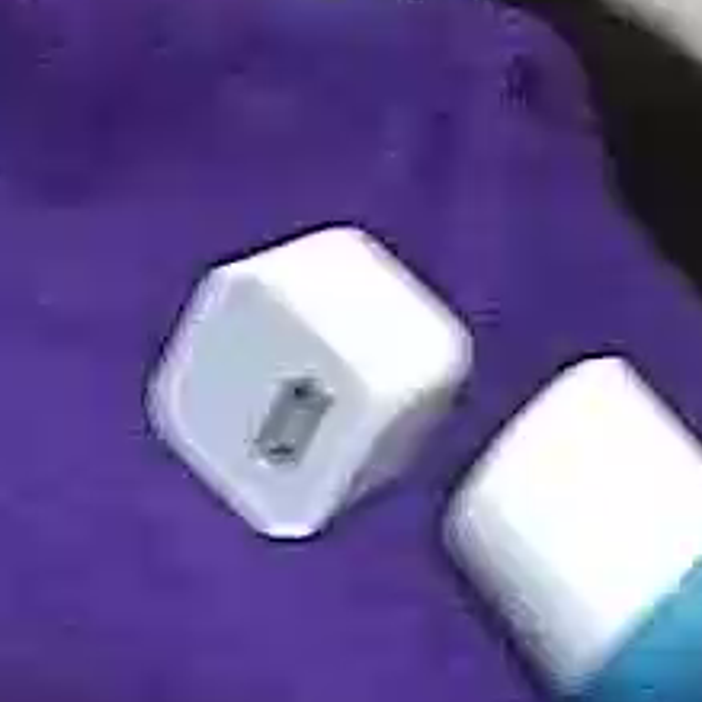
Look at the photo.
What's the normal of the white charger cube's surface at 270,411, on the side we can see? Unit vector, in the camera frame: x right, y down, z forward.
(-0.36, 0.21, -0.91)
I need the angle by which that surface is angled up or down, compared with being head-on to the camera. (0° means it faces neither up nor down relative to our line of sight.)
Down by 15 degrees
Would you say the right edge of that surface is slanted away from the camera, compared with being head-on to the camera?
No
